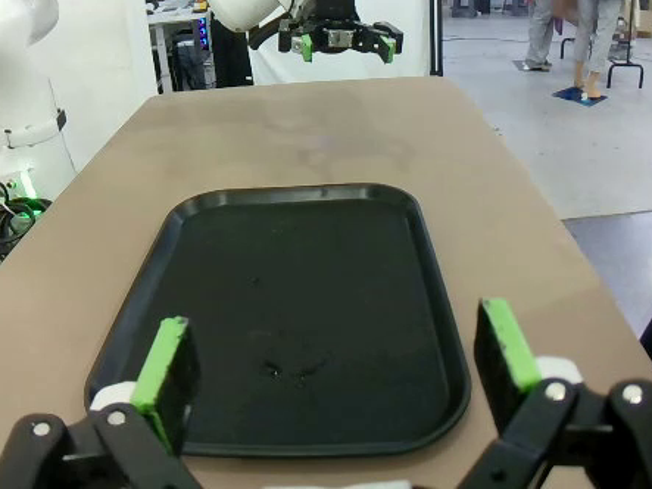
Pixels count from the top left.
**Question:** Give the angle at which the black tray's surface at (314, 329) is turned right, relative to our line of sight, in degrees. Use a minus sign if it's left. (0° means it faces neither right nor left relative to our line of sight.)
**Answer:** -4

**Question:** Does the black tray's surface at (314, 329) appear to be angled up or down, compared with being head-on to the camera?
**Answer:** Up

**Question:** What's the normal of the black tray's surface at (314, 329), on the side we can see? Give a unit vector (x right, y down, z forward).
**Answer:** x=-0.04, y=-0.83, z=-0.56

